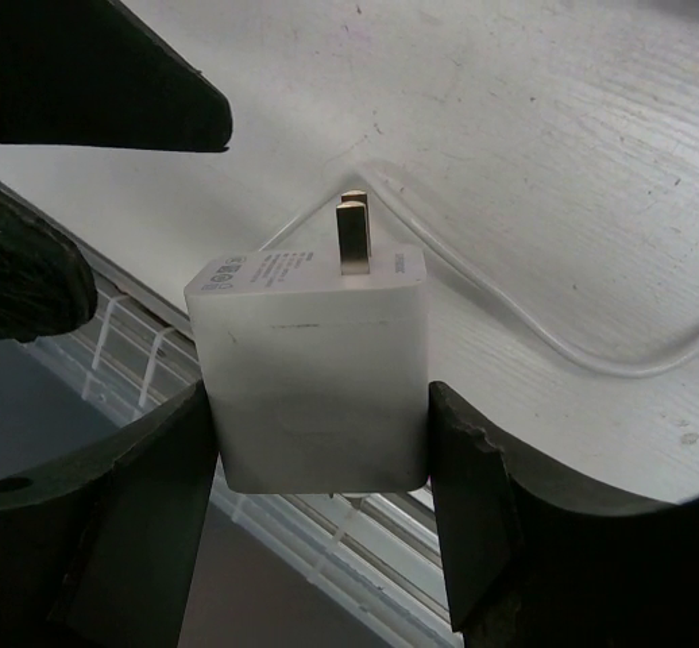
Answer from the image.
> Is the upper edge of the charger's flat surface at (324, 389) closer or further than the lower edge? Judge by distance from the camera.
Closer.
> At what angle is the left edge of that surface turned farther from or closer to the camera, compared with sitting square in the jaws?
Farther by 4 degrees.
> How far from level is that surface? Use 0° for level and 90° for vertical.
23 degrees.
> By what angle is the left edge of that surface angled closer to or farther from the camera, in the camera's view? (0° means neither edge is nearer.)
Farther by 7 degrees.
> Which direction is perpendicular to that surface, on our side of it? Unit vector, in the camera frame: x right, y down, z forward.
x=-0.06, y=0.41, z=-0.91
